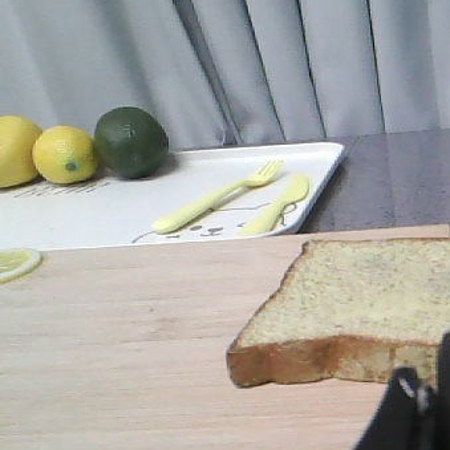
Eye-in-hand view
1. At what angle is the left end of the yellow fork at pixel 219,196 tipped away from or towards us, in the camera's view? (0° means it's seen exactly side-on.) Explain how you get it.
Ends: left 153,229; right 282,164
Axis, right to left (right, down, forward): (-0.60, 0.37, -0.71)
Result: 47° towards us
